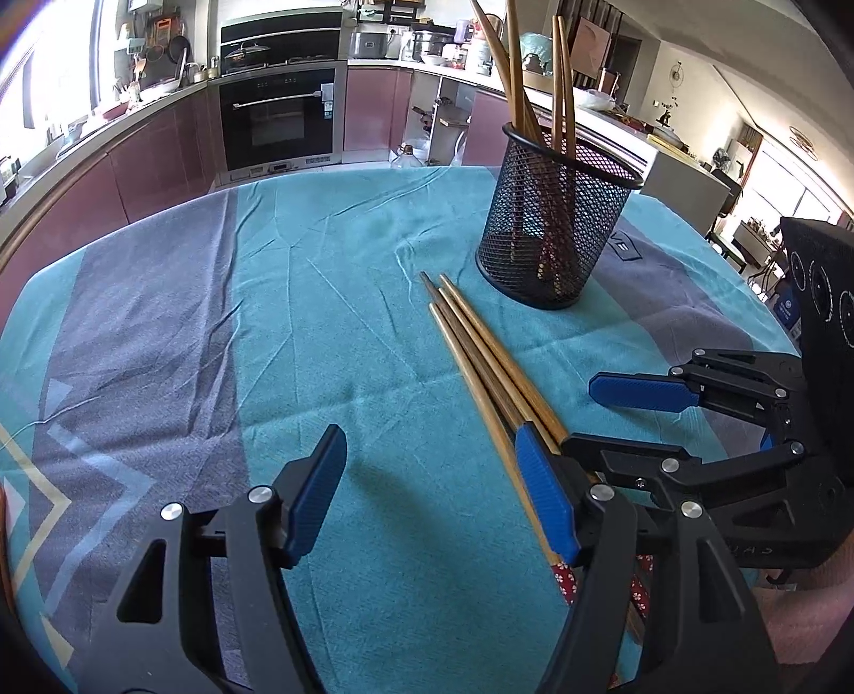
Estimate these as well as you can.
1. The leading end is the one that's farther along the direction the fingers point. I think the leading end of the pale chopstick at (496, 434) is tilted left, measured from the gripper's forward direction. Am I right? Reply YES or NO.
YES
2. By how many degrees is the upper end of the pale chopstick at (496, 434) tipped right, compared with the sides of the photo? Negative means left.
-24
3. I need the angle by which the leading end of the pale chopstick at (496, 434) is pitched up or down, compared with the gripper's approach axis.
38° up
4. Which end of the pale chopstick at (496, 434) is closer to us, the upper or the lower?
the lower end
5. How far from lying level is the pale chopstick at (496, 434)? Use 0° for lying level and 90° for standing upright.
0°
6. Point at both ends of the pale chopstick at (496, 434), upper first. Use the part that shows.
(434, 301) and (554, 566)
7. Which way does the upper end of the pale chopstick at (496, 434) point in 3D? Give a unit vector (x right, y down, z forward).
[-0.32, -0.77, 0.55]
